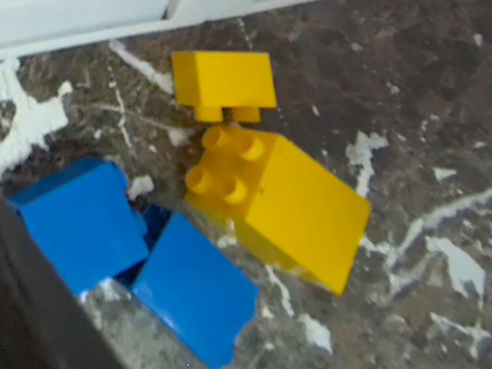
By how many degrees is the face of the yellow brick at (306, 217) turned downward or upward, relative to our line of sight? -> downward by 9 deg
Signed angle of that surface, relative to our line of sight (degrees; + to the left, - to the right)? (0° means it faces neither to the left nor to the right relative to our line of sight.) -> -43
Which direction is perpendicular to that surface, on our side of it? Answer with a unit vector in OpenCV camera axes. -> x=0.63, y=0.10, z=-0.77
